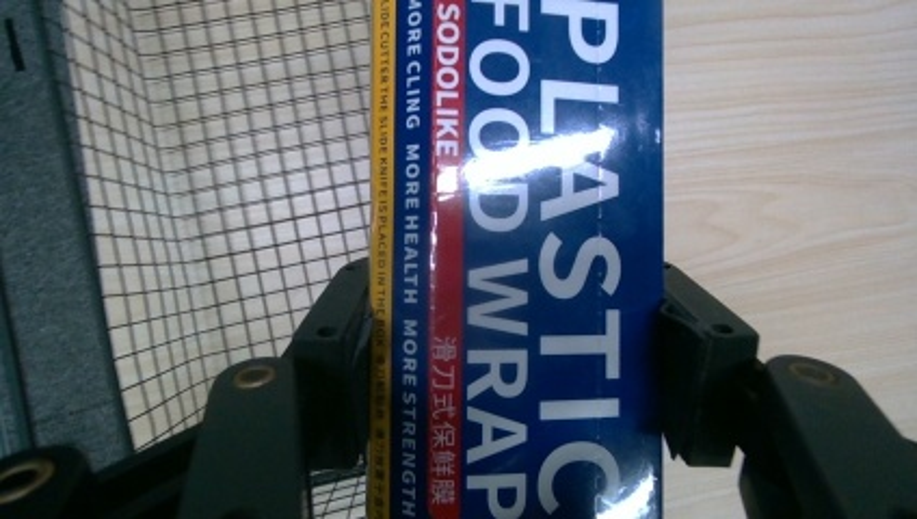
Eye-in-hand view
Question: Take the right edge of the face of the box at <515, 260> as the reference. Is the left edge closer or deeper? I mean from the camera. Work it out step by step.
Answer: Normal (right, down, forward): (0.10, -0.02, -1.00)
Result: Closer.

